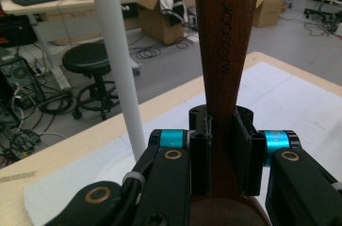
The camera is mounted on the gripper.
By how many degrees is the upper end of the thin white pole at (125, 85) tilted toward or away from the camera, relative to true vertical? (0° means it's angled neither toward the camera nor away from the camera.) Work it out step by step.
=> Ends: upper (107, 0); lower (141, 159)
Axis, lower to upper (right, down, forward): x=-0.07, y=-0.82, z=-0.56
Up: x=-0.02, y=-0.75, z=-0.66
Result: away by 7 degrees
